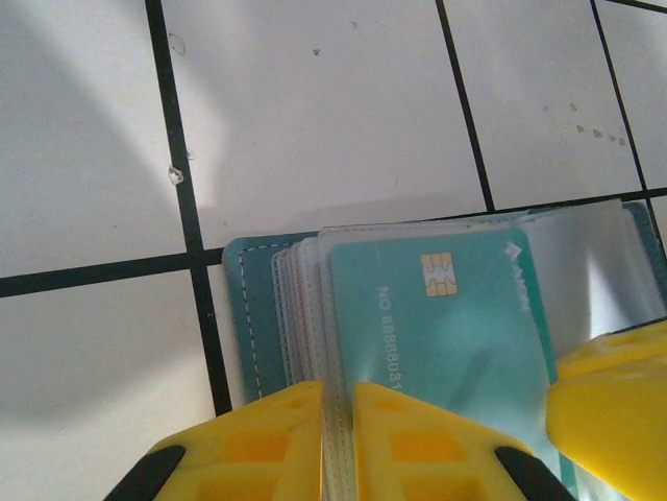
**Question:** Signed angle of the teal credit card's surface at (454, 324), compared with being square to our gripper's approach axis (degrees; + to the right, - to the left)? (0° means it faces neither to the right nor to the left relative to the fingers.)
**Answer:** 15

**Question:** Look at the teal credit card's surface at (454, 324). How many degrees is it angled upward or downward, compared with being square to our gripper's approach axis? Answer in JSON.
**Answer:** {"direction": "up", "degrees": 37}

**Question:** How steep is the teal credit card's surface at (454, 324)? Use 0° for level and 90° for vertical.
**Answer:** 13 deg.

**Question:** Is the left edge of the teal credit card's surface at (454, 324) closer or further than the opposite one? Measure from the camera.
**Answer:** Closer.

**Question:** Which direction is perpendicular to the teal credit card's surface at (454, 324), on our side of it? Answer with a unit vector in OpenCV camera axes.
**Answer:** [0.21, -0.18, -0.96]

